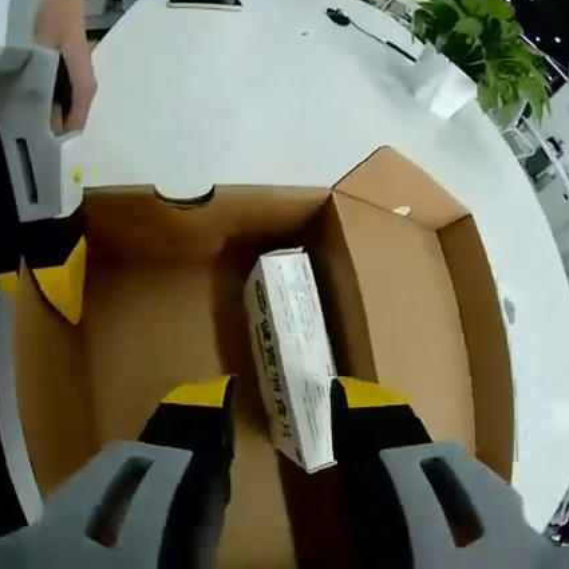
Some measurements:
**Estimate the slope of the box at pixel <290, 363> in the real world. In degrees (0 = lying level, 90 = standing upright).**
2 degrees.

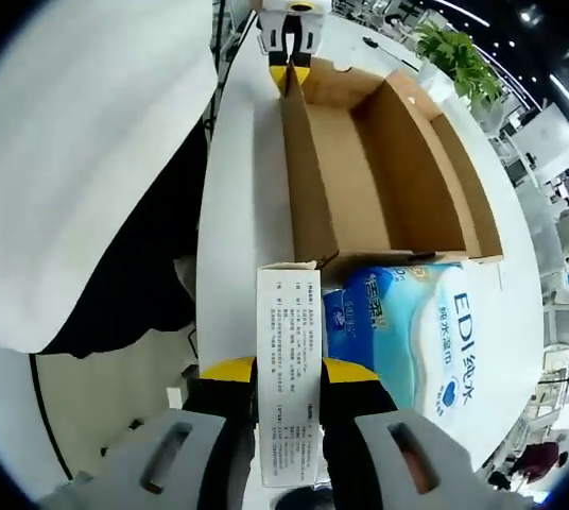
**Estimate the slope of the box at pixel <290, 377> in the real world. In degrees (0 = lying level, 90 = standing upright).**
2 degrees.

